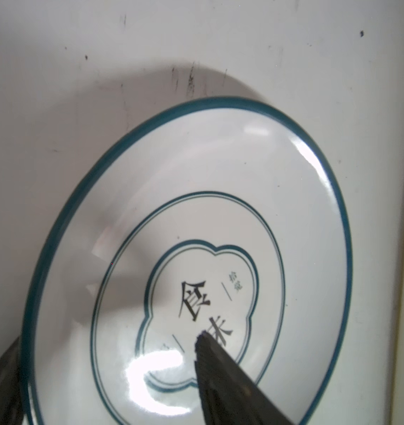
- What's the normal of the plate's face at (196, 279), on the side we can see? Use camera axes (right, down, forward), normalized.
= x=0.65, y=0.15, z=-0.75
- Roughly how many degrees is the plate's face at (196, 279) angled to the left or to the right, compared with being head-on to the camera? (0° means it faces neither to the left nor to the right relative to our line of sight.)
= right by 42 degrees
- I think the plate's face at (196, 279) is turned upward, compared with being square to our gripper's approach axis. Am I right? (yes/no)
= yes
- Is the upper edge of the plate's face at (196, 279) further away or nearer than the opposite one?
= nearer
